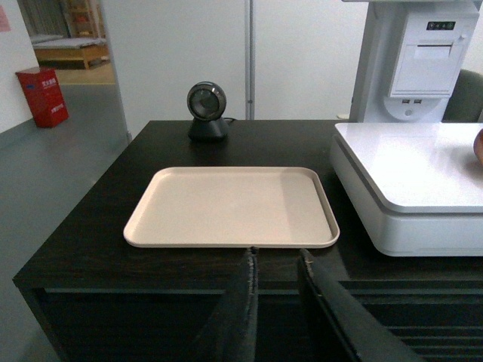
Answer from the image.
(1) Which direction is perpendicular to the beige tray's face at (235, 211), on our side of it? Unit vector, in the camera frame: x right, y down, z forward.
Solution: x=-0.03, y=-0.87, z=-0.49
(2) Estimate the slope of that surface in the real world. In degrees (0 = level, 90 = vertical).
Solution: 0°.
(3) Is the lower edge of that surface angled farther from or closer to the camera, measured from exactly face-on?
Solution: Closer.
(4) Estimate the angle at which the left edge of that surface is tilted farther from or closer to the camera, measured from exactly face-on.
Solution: 4° farther.
